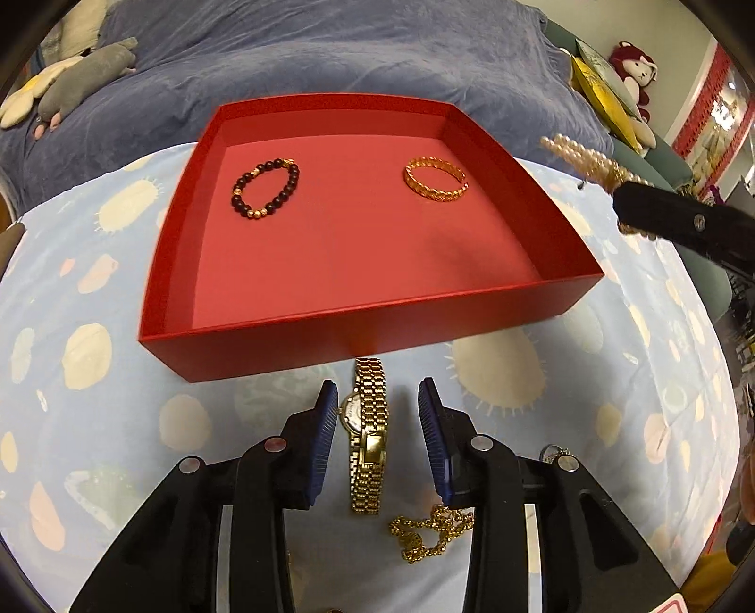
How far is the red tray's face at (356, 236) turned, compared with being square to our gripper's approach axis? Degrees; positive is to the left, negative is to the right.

-12

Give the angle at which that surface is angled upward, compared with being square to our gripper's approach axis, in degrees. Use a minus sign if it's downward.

44

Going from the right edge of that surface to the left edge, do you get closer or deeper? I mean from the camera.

closer

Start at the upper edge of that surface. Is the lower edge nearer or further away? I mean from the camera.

nearer

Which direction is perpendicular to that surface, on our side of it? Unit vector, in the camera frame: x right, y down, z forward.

(0.16, -0.51, -0.85)

